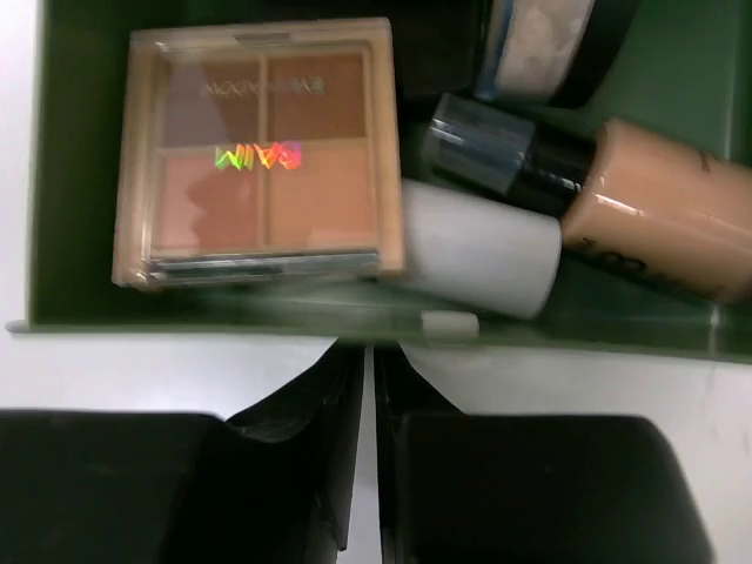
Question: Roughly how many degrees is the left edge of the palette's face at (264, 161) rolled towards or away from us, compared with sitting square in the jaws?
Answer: 0 degrees

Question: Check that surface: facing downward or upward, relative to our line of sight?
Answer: up

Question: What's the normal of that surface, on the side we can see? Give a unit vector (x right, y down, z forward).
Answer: x=-0.03, y=-0.16, z=-0.99

